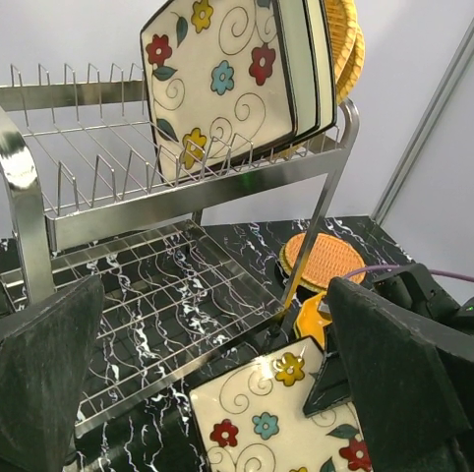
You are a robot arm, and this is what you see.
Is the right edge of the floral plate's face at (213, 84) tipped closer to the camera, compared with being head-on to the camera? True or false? True.
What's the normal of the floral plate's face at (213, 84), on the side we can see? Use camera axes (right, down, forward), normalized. [-0.67, 0.08, -0.74]
